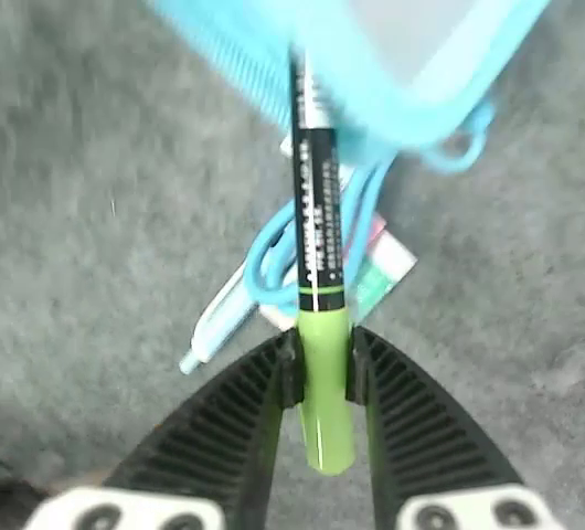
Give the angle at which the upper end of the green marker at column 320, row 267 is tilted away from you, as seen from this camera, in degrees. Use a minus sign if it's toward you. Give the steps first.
Ends: upper column 310, row 60; lower column 330, row 474
Axis, lower to upper (right, down, forward): (-0.05, -0.99, -0.10)
Result: -7

